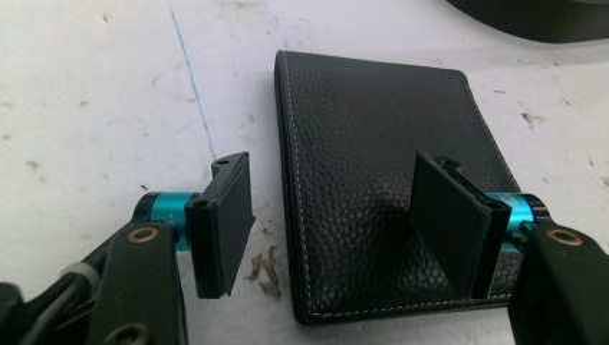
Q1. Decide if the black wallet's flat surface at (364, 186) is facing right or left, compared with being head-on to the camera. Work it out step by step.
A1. Normal (right, down, forward): (0.18, -0.52, -0.84)
Result: Right

